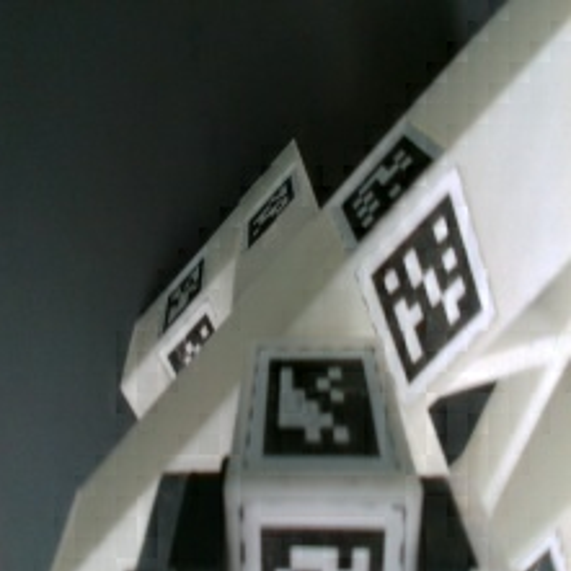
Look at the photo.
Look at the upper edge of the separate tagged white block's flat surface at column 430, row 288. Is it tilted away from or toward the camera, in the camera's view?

Toward

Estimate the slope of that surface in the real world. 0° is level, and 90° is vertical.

1°

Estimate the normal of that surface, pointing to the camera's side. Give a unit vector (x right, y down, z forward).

x=0.06, y=0.34, z=-0.94

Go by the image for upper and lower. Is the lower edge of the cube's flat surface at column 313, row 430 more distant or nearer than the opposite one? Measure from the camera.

Nearer

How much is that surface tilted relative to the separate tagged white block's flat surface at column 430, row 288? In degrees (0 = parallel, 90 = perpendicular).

88°

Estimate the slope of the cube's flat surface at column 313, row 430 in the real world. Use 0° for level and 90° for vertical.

89°

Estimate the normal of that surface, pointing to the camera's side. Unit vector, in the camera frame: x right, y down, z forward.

x=0.00, y=-0.92, z=-0.38

